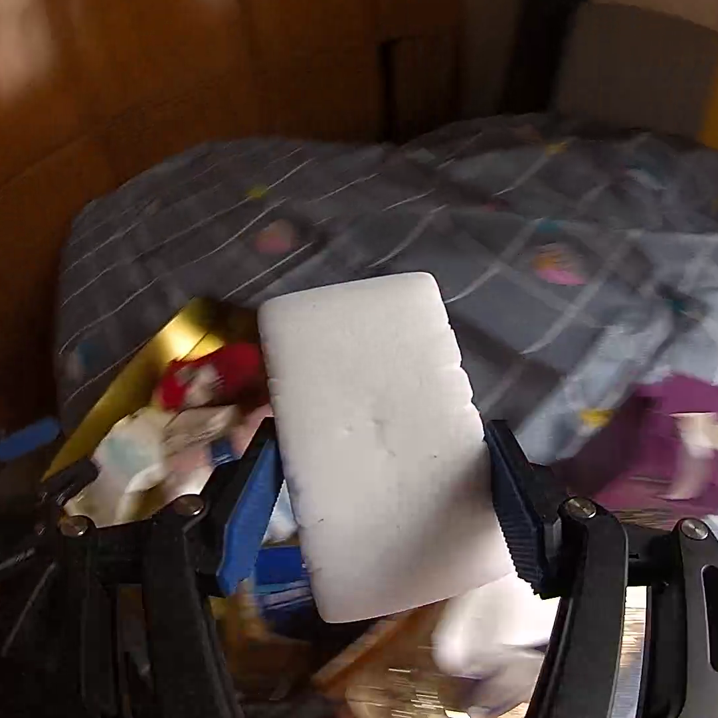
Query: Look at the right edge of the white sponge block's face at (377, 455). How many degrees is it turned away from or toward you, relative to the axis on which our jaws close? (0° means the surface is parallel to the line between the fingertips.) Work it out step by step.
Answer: Normal (right, down, forward): (0.04, -0.26, -0.96)
Line between the fingertips: (1.00, 0.01, -0.05)
Result: 5 degrees away
